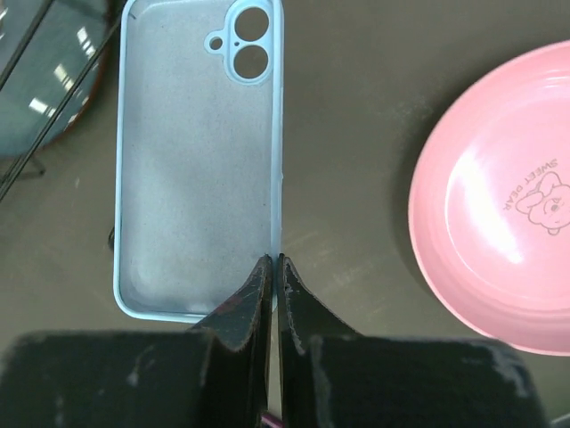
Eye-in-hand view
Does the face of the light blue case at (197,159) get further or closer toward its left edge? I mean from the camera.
Further
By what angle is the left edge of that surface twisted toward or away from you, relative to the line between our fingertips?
Away by 8 deg
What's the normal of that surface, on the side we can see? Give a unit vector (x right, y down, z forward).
x=-0.12, y=-0.04, z=-0.99
